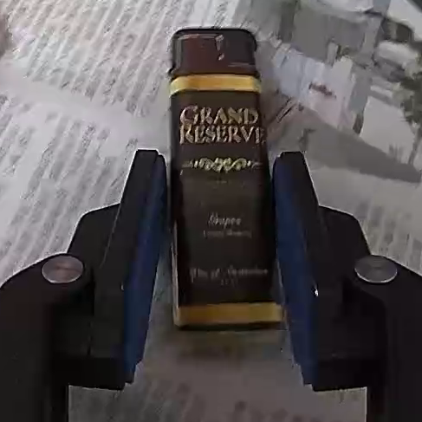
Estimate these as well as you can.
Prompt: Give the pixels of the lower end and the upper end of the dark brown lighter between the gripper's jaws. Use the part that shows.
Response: column 220, row 327 and column 217, row 29

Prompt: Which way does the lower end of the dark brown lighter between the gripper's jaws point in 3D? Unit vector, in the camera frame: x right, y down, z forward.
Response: x=0.00, y=0.95, z=-0.31

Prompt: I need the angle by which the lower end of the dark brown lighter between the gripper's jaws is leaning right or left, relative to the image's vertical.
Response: right by 1°

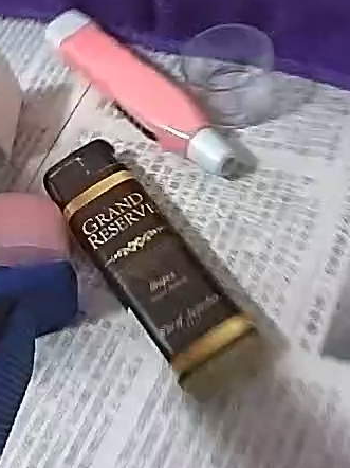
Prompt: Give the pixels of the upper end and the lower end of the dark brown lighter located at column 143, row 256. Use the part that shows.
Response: column 69, row 153 and column 219, row 357

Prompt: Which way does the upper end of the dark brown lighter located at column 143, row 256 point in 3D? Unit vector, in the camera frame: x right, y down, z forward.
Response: x=-0.53, y=-0.66, z=0.53

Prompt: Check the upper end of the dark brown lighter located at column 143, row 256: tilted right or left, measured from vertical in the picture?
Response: left

